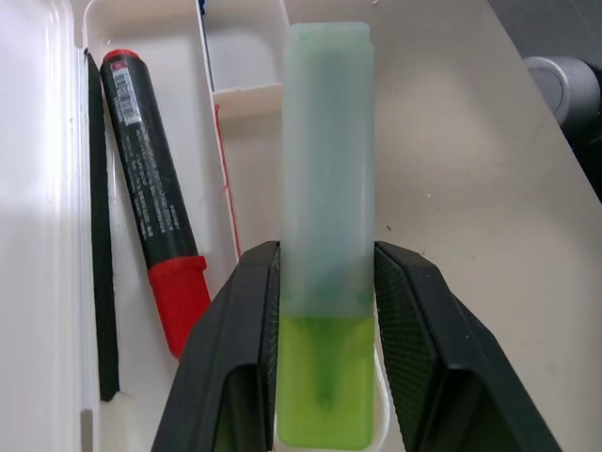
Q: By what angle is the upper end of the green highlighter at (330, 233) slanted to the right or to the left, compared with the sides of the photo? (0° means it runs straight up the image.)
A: 0 deg.
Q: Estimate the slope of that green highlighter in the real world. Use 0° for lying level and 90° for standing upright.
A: 14 deg.
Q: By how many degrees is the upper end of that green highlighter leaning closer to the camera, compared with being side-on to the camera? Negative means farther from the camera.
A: -5
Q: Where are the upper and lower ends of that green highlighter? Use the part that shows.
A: (331, 22) and (328, 448)
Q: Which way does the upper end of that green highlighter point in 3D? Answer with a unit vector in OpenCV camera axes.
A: (0.01, -1.00, 0.08)
